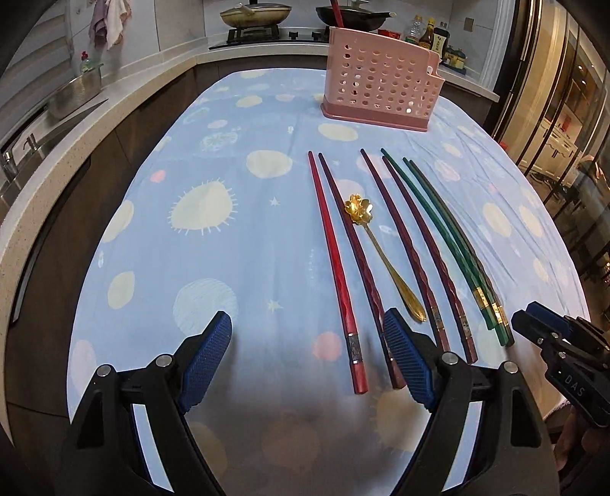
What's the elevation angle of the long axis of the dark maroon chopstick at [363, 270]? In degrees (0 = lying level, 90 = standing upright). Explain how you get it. Ends: upper [320, 153]; lower [397, 389]
Axis, lower to upper (right, down, forward): (-0.17, -0.82, 0.55)
Up: (0.05, -0.56, -0.83)
Result: 0°
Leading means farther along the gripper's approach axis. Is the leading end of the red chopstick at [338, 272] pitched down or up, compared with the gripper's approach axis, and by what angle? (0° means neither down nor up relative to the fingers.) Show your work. Ends: upper [309, 151]; lower [362, 393]
Axis, lower to upper (right, down, forward): (-0.12, -0.82, 0.55)
Fingers: (-0.01, -0.27, 0.96)
Result: 41° up
